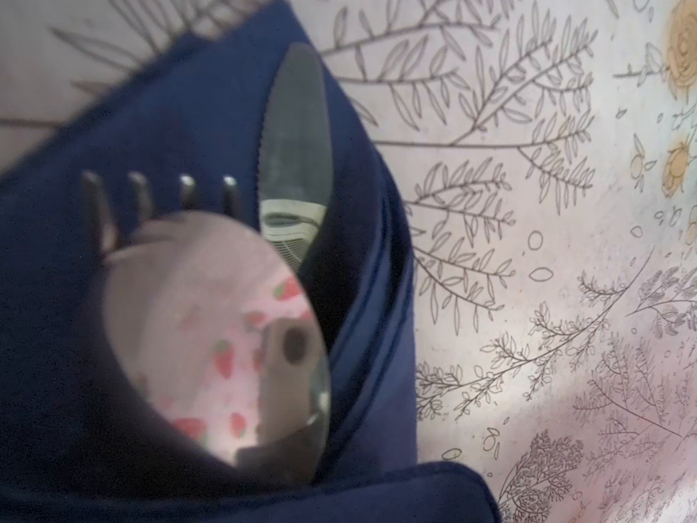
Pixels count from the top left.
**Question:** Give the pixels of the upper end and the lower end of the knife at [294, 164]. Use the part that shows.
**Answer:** [305, 43] and [284, 268]

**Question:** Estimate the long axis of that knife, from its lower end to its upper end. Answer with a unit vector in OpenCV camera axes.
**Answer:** (0.17, -0.98, -0.10)

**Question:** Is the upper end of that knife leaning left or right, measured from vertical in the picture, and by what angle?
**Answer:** 5° right.

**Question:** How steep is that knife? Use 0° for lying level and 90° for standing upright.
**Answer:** 0°.

